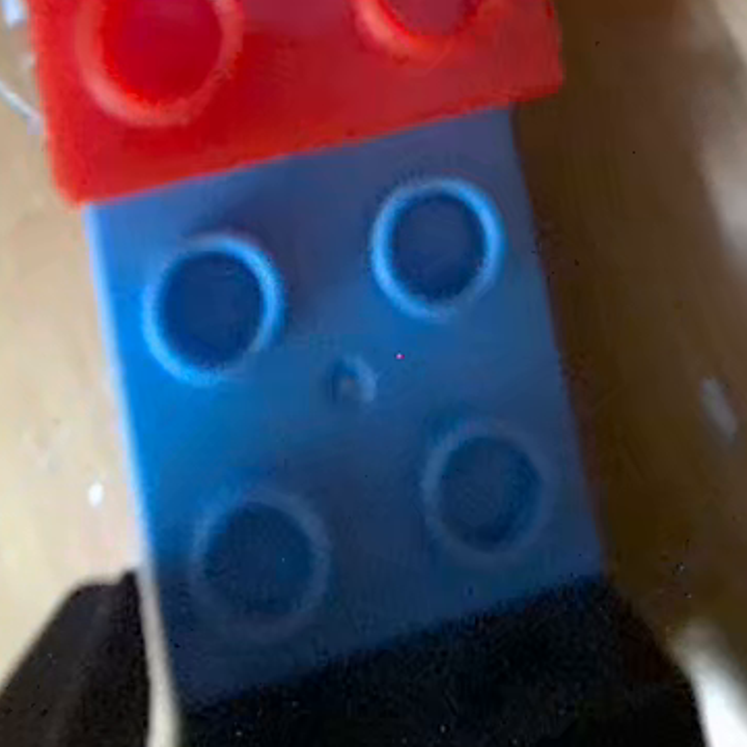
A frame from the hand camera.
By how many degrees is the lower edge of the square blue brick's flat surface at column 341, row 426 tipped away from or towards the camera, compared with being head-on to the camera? 16° away
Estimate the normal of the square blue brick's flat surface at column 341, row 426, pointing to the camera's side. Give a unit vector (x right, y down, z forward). (0.14, 0.25, -0.96)
